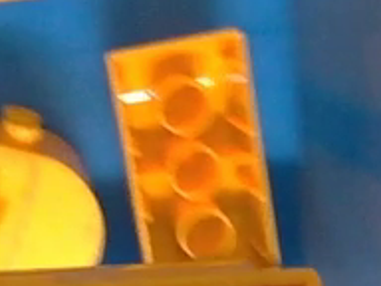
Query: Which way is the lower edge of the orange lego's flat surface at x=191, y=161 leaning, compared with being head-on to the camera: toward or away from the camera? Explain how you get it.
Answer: Normal (right, down, forward): [0.10, 0.22, -0.97]
Result: Away from the camera.
